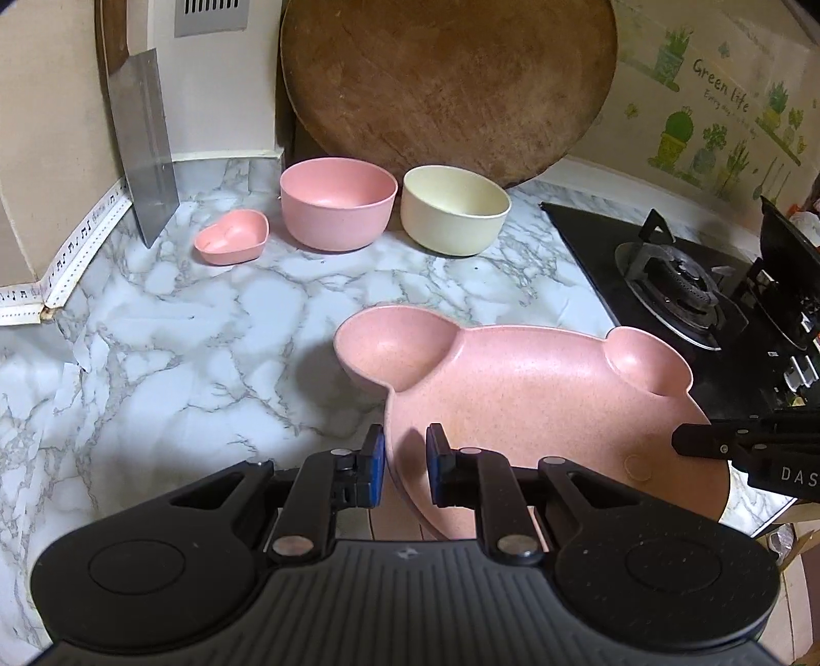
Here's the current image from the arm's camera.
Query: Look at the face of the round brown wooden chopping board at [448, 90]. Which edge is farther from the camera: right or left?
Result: The right edge.
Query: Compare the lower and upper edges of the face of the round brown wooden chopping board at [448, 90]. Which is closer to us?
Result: The upper edge.
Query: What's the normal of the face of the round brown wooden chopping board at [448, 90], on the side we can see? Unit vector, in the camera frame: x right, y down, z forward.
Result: [0.22, 0.78, -0.59]
